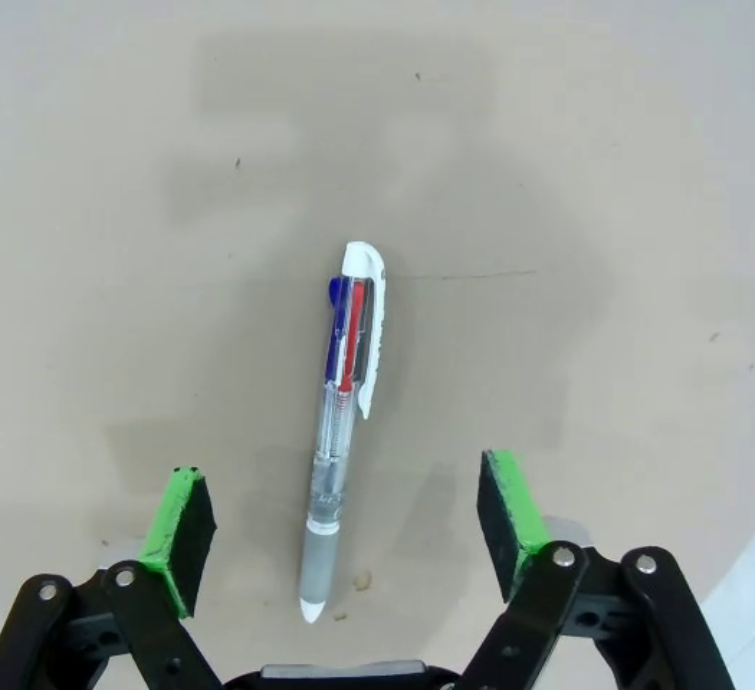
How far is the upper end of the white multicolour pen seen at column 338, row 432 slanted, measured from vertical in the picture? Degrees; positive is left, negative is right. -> -10
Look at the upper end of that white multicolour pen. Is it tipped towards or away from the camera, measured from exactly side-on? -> Towards.
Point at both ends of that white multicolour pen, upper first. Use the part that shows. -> column 369, row 243 and column 306, row 621
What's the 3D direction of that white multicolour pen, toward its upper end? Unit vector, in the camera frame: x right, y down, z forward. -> [0.17, -0.92, -0.36]
